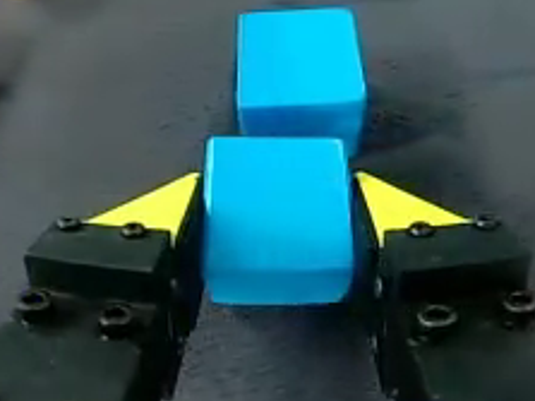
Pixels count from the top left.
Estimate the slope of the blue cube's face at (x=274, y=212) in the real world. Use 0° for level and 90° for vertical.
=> 2°
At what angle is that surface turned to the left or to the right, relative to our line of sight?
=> 0°
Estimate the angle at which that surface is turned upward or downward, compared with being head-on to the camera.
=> 22° up
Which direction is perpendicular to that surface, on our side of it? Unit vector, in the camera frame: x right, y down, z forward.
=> x=-0.02, y=-0.39, z=-0.92
